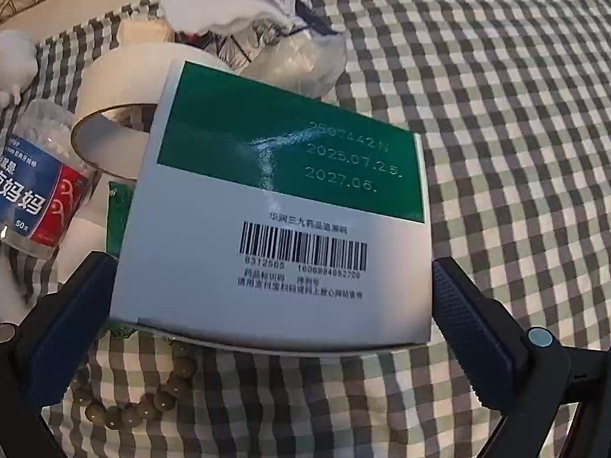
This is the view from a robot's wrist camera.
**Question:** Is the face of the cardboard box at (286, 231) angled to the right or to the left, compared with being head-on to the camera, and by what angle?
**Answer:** to the right by 18°

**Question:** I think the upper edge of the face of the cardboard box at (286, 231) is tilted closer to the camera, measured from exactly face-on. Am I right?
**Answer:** no

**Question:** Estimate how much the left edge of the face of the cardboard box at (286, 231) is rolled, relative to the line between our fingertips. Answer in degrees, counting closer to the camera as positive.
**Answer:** 15

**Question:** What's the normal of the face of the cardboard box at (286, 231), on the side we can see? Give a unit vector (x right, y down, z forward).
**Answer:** x=0.34, y=-0.24, z=-0.91

